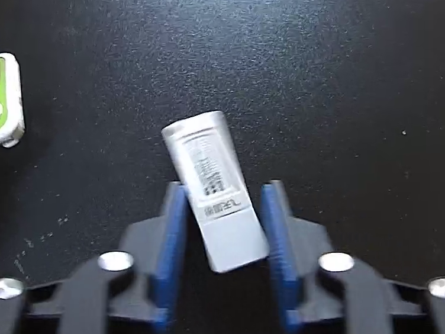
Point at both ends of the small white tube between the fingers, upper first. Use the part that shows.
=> [188, 117] and [245, 265]
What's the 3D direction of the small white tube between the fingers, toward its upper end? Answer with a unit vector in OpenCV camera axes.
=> [-0.35, -0.87, 0.34]
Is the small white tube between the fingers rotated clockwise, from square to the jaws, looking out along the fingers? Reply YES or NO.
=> NO
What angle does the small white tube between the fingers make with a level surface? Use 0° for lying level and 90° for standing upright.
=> 1°
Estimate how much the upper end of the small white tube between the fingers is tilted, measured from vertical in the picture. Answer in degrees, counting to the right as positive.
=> -21
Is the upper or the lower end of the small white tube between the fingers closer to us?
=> the lower end
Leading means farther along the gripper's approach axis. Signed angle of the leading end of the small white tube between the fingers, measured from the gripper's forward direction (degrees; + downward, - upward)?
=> -44
